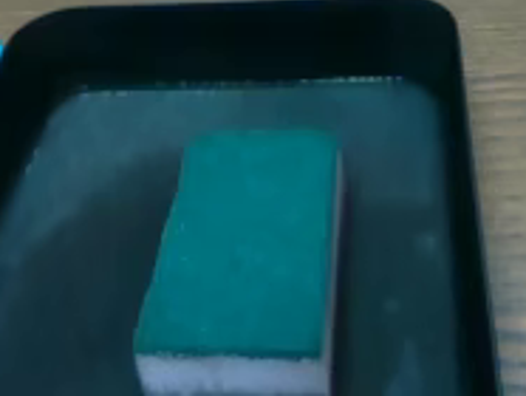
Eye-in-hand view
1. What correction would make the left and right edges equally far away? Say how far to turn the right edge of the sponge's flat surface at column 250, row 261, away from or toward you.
turn it away from me by 11 deg
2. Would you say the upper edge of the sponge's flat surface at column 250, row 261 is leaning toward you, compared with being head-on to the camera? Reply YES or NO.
NO
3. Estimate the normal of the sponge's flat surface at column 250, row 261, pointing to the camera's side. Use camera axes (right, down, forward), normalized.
[-0.14, -0.70, -0.70]
